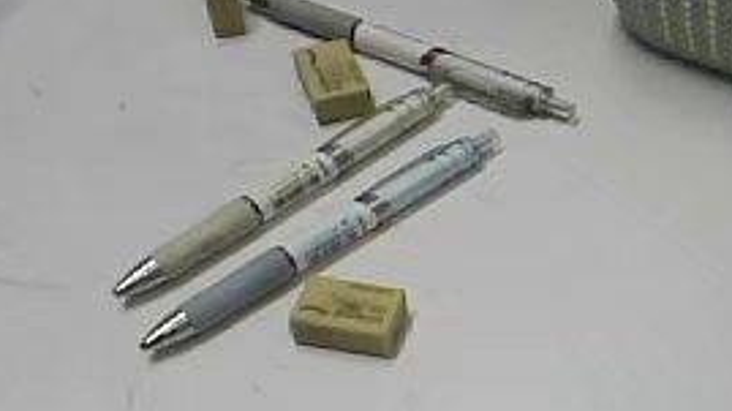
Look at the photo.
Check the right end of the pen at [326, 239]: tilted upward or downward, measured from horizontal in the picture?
up
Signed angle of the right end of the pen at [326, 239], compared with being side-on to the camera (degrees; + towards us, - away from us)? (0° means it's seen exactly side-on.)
-21
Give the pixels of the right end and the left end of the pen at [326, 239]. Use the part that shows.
[496, 135] and [144, 349]
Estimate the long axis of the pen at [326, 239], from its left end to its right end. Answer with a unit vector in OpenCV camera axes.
[0.78, -0.49, 0.39]
